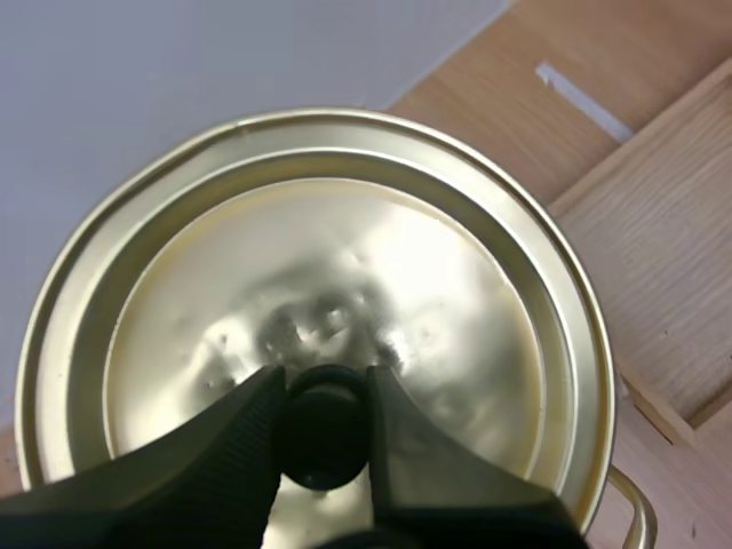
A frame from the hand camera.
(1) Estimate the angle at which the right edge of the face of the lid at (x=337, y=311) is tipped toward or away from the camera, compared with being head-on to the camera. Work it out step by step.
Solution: Normal (right, down, forward): [-0.02, -0.08, -1.00]
Result: 5 degrees toward
